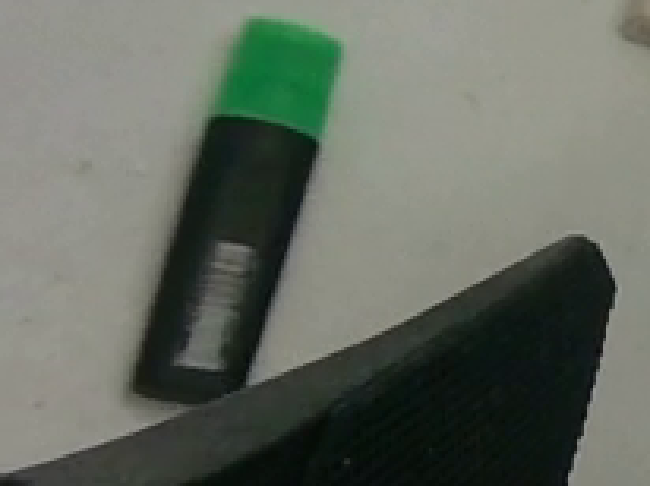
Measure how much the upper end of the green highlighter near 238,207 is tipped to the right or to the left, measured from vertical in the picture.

right by 16 degrees

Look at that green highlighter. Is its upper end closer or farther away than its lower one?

farther away

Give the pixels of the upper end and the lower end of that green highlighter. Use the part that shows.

292,24 and 181,400

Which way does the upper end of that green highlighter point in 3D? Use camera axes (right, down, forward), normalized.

[0.19, -0.92, 0.35]

